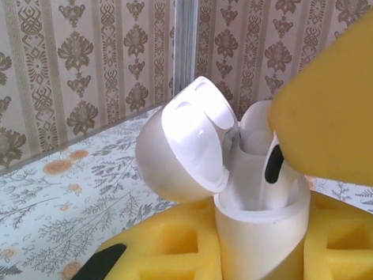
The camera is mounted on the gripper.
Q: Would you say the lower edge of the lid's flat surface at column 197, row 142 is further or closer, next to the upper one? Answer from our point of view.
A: closer
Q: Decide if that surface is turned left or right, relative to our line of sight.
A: right
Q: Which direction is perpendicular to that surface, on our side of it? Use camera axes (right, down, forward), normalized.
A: [0.73, -0.51, -0.44]
